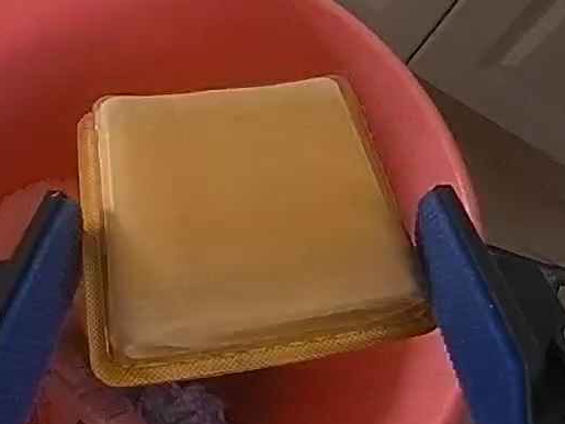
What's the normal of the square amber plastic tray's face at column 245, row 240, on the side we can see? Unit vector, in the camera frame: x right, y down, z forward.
x=0.06, y=-0.43, z=-0.90
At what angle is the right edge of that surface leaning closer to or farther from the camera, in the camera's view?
1° farther
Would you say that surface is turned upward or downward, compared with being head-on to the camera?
up
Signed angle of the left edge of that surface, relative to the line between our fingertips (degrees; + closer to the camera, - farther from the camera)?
0
